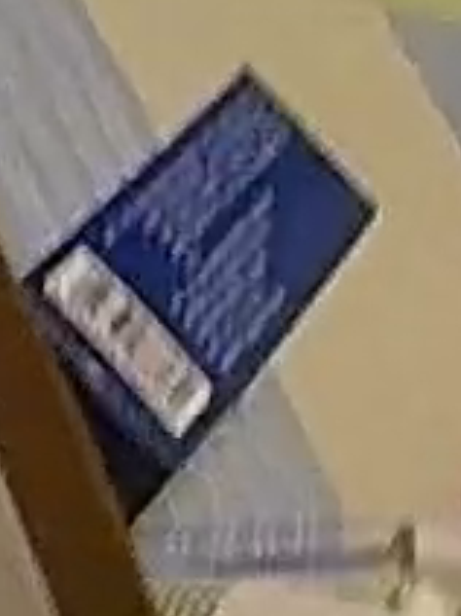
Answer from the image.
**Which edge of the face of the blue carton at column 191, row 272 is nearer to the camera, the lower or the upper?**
Lower.

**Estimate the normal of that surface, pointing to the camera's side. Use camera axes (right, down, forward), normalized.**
(0.61, -0.61, -0.50)

